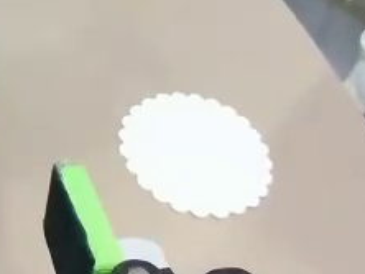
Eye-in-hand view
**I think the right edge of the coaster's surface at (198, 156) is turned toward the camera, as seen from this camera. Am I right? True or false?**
false

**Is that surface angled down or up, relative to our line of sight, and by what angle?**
45° up

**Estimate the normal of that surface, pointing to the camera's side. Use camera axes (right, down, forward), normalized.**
(0.31, -0.69, -0.65)

